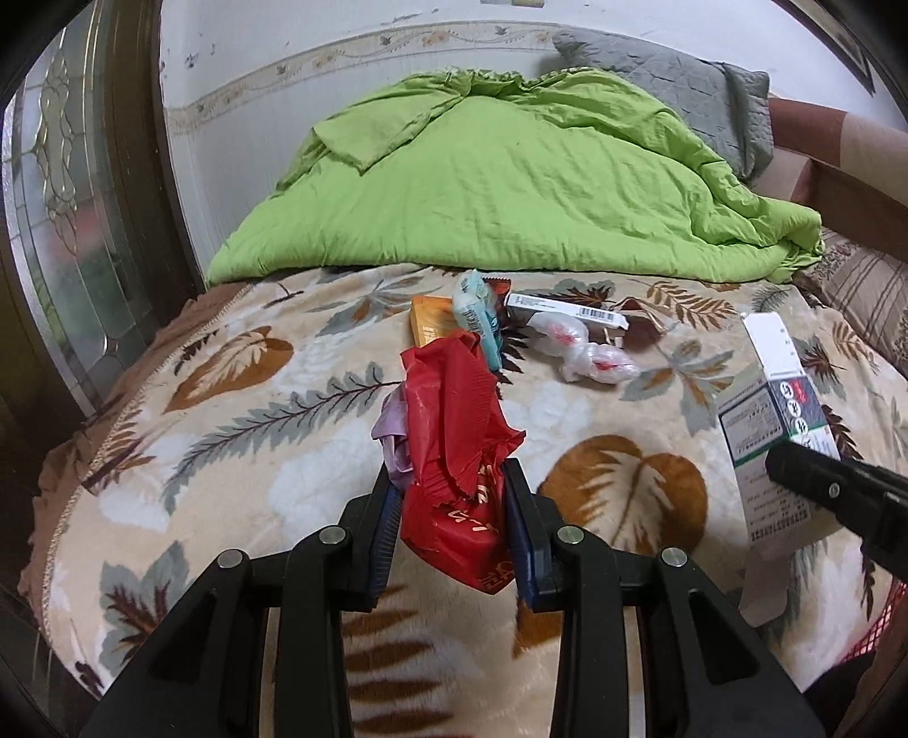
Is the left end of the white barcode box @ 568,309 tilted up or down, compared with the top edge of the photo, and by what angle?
Up by 12 degrees.
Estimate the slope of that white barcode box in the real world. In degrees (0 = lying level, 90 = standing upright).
1 degree.
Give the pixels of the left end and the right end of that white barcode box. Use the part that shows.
506,298 and 628,323
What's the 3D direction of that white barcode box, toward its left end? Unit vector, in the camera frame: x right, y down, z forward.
x=-0.90, y=-0.22, z=0.37
